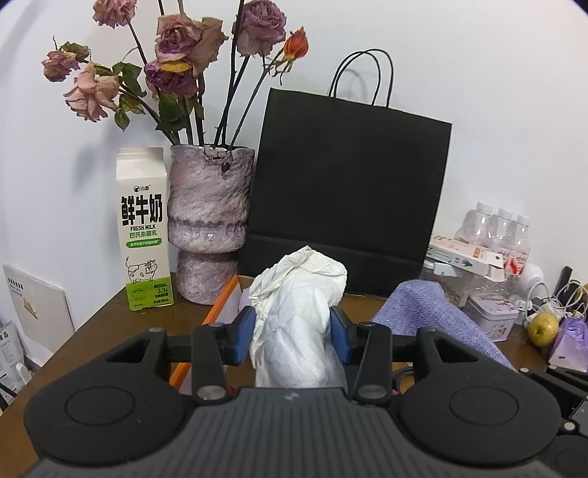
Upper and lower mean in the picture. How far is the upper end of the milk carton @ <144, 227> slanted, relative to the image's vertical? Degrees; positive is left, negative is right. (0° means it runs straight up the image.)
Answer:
2
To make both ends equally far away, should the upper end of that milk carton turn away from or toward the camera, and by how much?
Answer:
Turn it away from the camera by 16 degrees
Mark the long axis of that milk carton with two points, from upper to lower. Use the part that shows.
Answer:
<145, 147> and <150, 307>
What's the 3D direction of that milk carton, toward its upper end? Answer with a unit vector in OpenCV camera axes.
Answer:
x=0.12, y=-0.95, z=-0.28
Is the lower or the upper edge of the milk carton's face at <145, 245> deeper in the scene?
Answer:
Lower
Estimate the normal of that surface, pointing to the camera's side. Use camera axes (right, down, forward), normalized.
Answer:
x=0.56, y=0.32, z=-0.76
